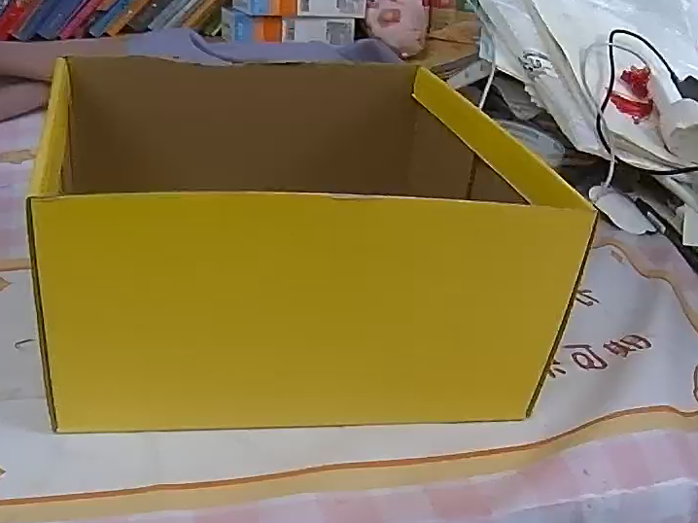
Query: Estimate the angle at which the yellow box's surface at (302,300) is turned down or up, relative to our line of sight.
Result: Down by 35 deg
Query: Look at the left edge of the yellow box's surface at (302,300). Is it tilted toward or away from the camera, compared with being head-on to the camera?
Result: Toward
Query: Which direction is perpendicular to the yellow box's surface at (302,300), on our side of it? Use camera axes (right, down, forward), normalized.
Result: [0.27, 0.51, -0.82]
